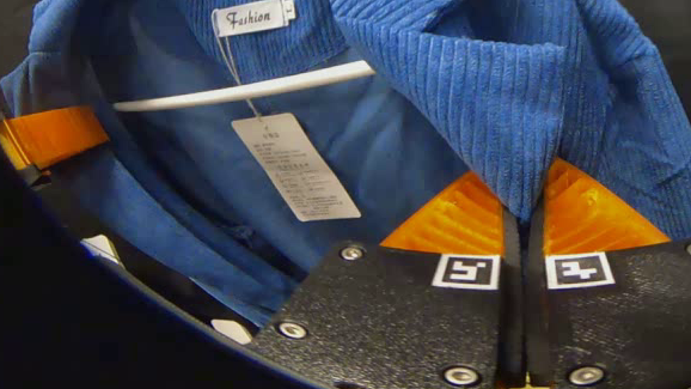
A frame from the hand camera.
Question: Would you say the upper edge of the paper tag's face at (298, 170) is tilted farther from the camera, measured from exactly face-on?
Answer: No

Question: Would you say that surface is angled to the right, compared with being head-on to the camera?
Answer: No

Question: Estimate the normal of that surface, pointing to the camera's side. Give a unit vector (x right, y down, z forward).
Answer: (-0.26, 0.56, -0.79)

